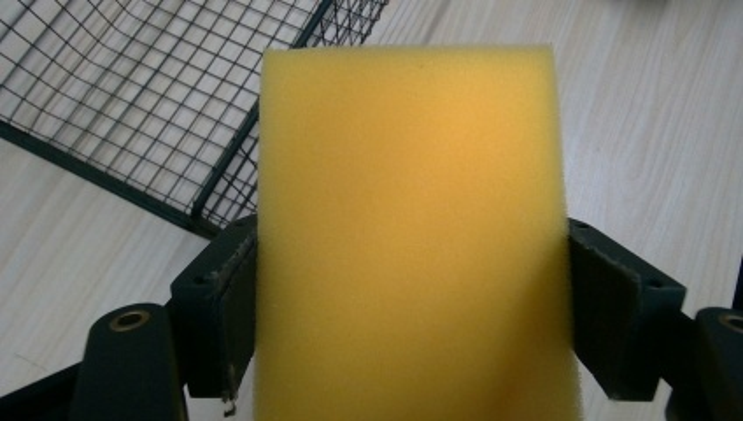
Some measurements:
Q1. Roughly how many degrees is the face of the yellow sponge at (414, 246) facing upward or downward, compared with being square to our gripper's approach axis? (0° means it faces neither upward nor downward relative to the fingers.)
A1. 22° up.

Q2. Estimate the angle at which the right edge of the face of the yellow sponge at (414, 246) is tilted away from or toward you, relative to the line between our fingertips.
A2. 0°.

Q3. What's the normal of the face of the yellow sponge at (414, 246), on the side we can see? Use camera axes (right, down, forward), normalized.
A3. (0.01, -0.08, -1.00)

